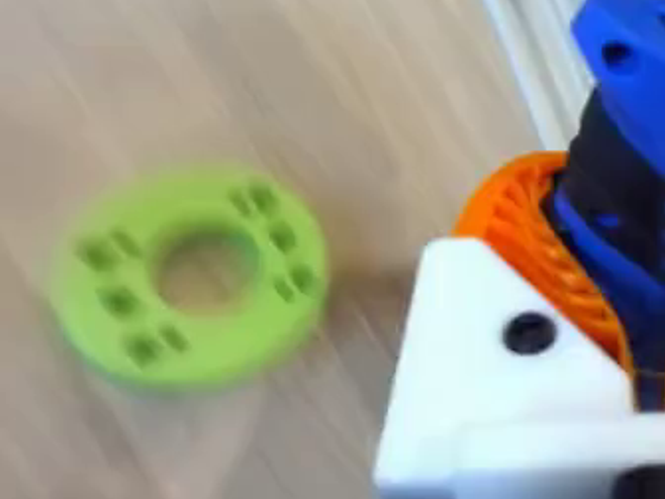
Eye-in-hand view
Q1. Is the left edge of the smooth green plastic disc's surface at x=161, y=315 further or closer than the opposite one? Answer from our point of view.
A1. closer

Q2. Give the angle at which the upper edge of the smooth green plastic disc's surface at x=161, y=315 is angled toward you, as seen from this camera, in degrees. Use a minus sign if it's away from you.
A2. -12

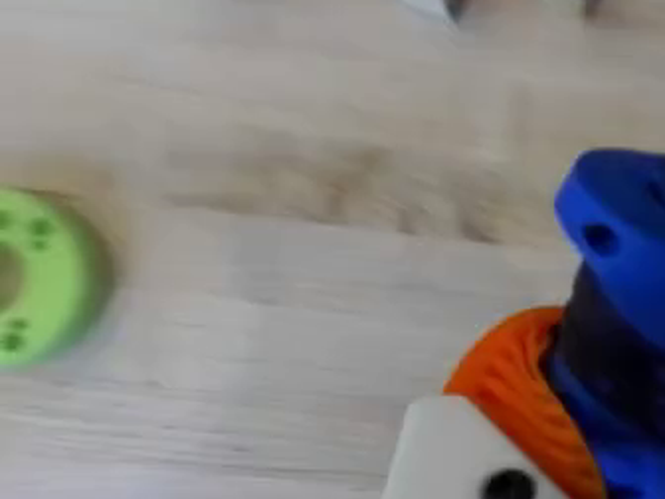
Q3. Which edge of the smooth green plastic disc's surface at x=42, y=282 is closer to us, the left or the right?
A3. right

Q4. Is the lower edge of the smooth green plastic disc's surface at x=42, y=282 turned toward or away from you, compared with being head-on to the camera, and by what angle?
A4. 4° toward

